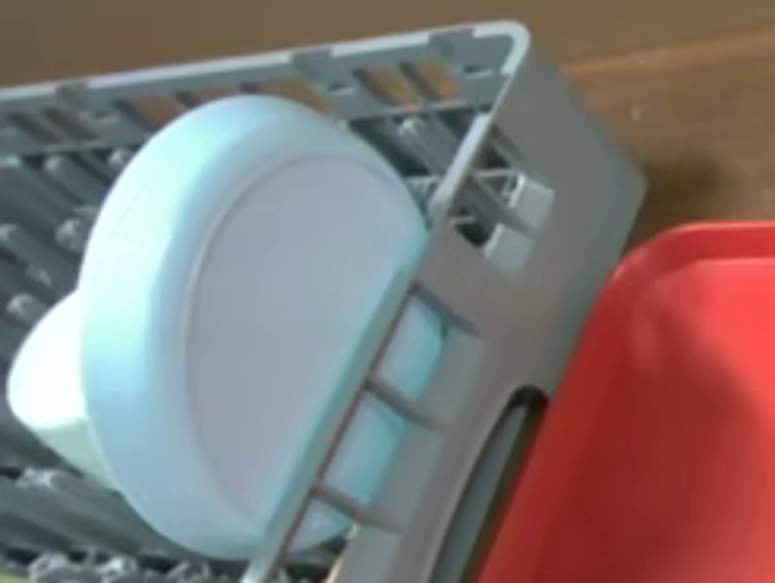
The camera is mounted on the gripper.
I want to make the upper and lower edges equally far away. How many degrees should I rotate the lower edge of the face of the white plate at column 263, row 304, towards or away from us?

Turn it towards us by 8°.

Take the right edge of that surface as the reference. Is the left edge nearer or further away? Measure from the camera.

Nearer.

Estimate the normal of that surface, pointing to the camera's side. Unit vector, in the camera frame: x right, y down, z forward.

(0.81, 0.09, -0.58)

